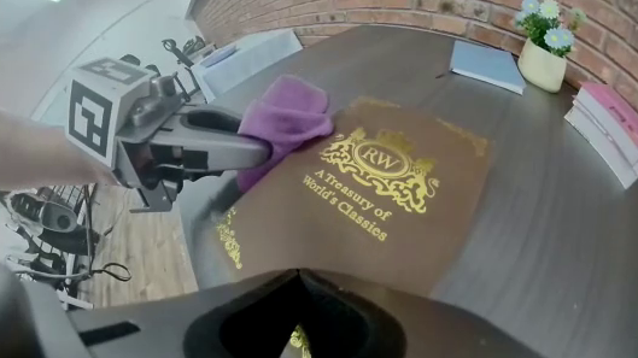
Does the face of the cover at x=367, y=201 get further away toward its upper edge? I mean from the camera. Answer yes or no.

Yes

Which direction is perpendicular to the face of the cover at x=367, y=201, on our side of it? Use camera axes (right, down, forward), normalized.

(-0.19, -0.56, -0.81)

